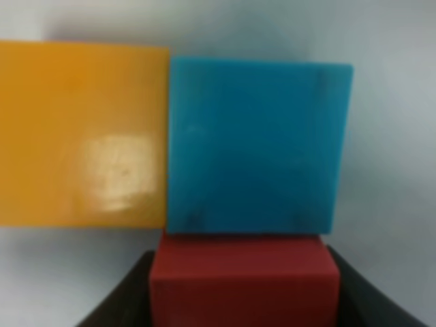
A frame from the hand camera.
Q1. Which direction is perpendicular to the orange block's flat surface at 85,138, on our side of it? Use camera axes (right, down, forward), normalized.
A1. (0.07, 0.15, -0.99)

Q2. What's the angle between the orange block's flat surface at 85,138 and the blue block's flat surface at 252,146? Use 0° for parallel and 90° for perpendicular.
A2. 3°

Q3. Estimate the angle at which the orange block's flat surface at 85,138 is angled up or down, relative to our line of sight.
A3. 6° down

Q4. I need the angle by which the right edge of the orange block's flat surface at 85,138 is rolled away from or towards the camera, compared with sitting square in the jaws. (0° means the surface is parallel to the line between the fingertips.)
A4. 3° away from the camera

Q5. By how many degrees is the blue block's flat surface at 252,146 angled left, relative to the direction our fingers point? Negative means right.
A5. -2

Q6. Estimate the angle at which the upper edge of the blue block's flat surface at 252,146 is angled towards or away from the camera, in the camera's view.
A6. 9° towards the camera

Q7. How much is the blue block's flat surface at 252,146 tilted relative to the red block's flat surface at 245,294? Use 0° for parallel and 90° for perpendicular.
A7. 4°

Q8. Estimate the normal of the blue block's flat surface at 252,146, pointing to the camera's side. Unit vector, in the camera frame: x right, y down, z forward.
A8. (0.06, 0.20, -0.98)

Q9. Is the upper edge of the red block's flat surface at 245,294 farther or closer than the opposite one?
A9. closer

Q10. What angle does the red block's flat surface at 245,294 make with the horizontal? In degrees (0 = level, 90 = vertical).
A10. 5°

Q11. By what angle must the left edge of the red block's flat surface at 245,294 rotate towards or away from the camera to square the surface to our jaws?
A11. turn it 1° away from the camera

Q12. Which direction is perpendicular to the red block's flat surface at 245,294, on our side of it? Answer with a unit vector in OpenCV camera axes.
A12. (0.04, 0.27, -0.96)

